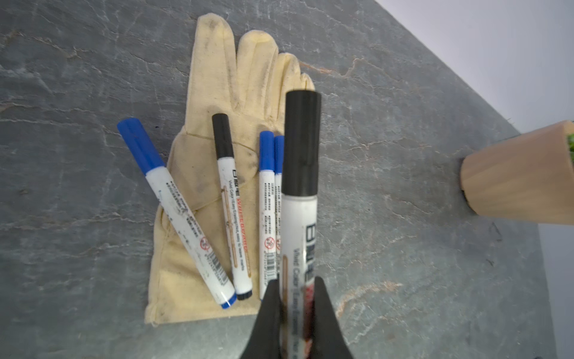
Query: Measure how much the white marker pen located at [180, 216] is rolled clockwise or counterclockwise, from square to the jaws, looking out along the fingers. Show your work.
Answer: Ends: upper [125, 119]; lower [230, 305]
Axis, lower to upper (right, down, forward): [-0.47, -0.88, -0.11]
Fingers: [0.00, -0.46, 0.89]
Result: Counterclockwise by 29°
